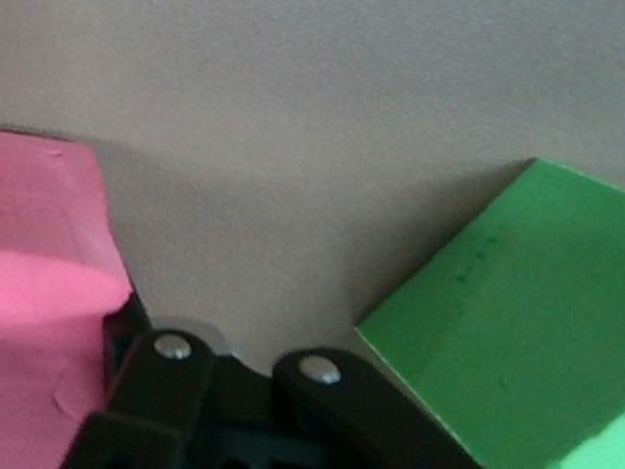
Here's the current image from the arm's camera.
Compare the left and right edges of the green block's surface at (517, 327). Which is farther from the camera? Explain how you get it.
Normal (right, down, forward): x=-0.60, y=-0.64, z=-0.48
Result: The left edge.

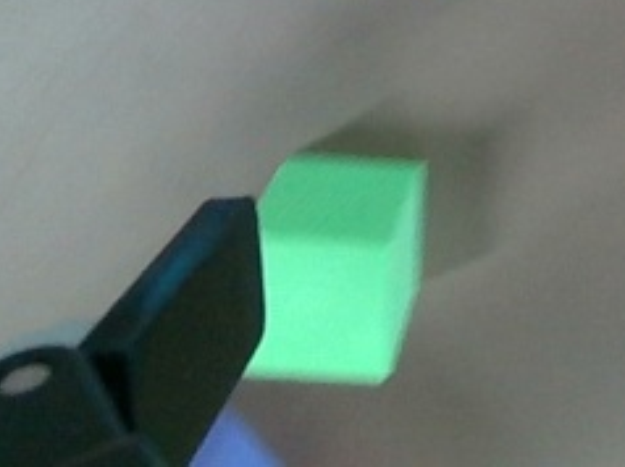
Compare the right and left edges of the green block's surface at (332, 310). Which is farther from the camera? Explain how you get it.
Normal (right, down, forward): x=-0.26, y=0.54, z=-0.80
Result: The left edge.

